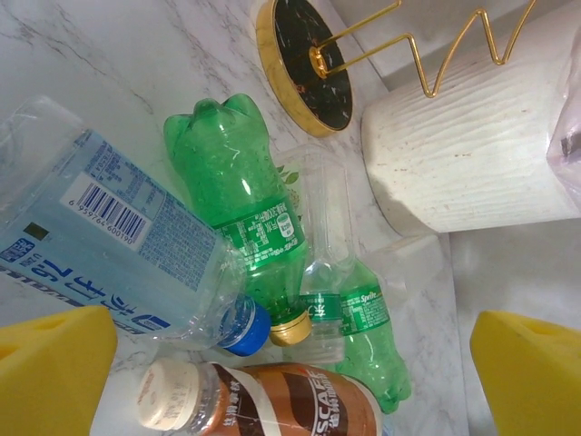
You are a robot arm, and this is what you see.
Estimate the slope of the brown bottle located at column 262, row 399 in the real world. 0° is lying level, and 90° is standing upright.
15°.
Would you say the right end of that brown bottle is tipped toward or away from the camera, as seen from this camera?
Away.
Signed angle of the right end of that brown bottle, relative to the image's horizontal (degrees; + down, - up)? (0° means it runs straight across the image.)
3
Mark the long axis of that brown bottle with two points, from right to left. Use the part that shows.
column 381, row 404 and column 139, row 393
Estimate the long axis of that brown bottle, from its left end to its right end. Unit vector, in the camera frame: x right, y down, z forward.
x=0.79, y=0.31, z=0.53
